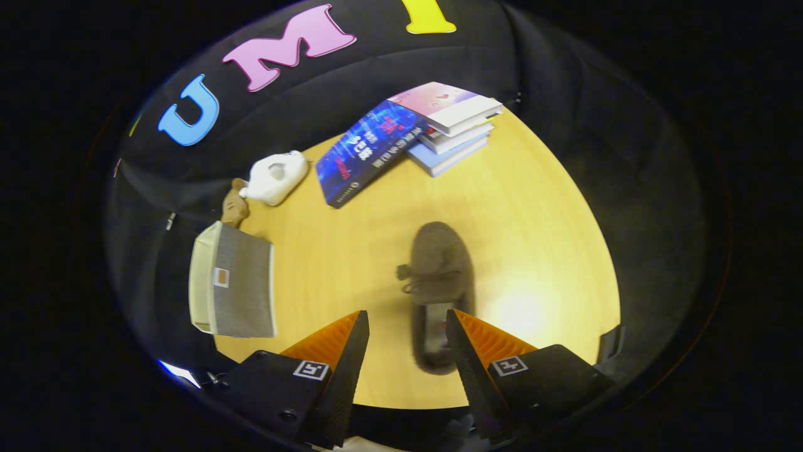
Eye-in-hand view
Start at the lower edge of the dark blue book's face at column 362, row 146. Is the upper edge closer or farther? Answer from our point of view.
farther
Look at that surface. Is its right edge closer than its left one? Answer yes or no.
yes
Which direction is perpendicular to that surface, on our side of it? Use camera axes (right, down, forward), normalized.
x=-0.52, y=-0.24, z=-0.82
